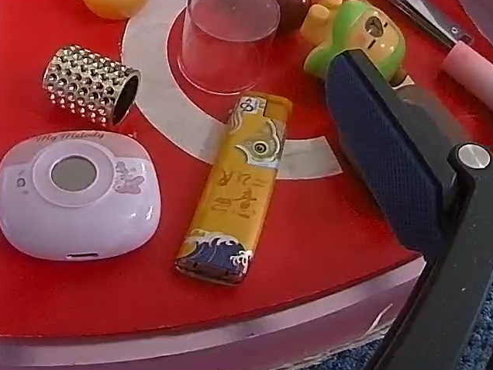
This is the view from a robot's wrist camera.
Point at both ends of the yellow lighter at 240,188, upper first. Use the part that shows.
267,93 and 208,281
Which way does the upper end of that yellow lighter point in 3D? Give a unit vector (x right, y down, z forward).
x=0.22, y=-0.83, z=0.52
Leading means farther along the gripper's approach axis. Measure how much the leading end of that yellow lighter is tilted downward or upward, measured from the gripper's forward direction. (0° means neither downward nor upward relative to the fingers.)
up by 14 degrees
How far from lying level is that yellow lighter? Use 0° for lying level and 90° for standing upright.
2 degrees
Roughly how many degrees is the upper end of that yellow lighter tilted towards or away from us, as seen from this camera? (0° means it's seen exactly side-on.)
away by 32 degrees
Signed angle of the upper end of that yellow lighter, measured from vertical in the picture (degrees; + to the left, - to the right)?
-17
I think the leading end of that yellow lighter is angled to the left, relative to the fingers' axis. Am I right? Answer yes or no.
no
